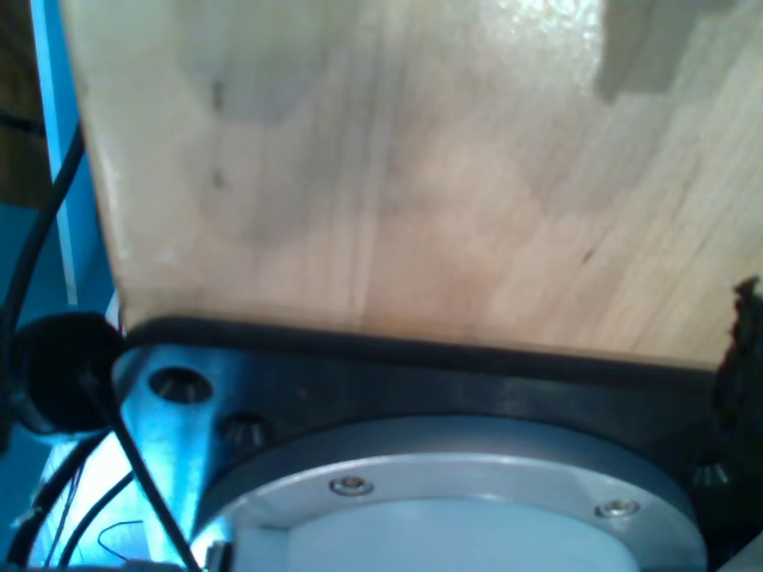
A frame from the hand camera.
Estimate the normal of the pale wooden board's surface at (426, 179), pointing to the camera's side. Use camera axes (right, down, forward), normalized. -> (-0.02, 0.71, -0.70)
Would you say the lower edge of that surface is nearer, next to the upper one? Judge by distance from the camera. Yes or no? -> No.
